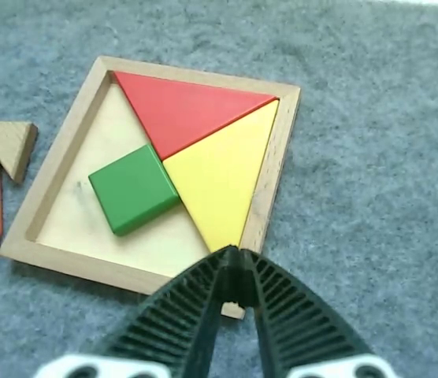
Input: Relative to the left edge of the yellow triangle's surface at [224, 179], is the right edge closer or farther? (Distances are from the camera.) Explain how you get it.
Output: Normal (right, down, forward): [-0.18, -0.37, -0.91]
Result: Closer.
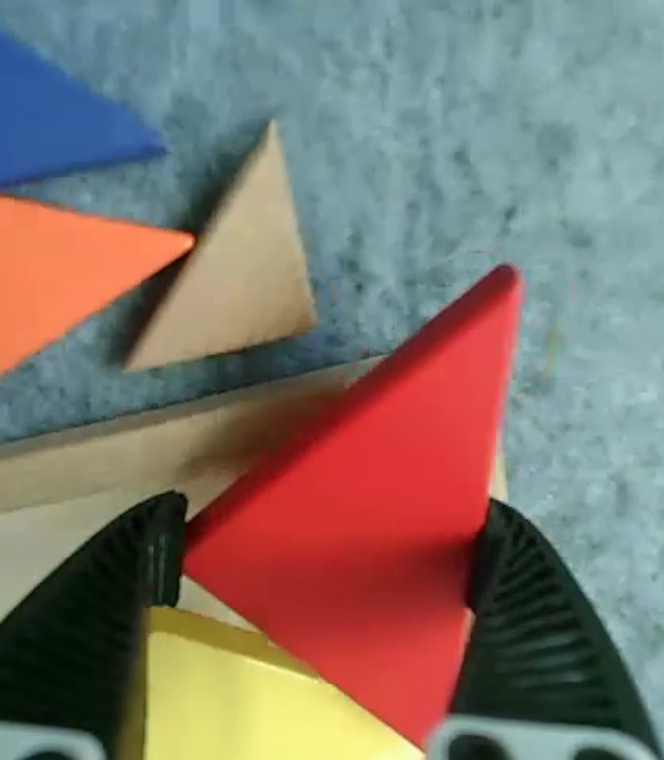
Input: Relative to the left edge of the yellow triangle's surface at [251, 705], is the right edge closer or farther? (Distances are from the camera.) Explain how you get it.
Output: Normal (right, down, forward): [0.23, 0.26, -0.94]
Result: Farther.
